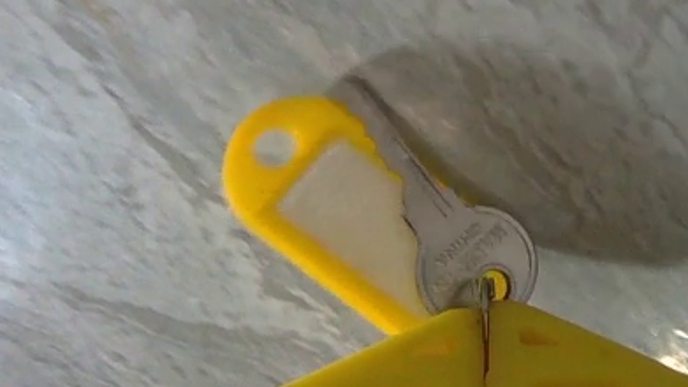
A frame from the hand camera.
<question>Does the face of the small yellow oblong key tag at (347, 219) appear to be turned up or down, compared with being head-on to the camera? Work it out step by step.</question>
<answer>Normal (right, down, forward): (-0.16, 0.16, -0.97)
Result: down</answer>
